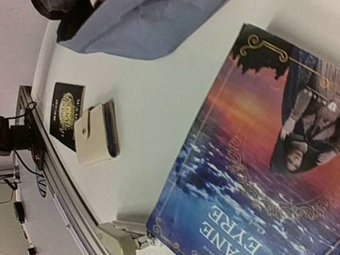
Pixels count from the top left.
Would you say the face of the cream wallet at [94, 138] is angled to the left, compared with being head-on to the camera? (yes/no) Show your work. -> Normal (right, down, forward): x=-0.71, y=0.01, z=-0.70
Result: Yes.
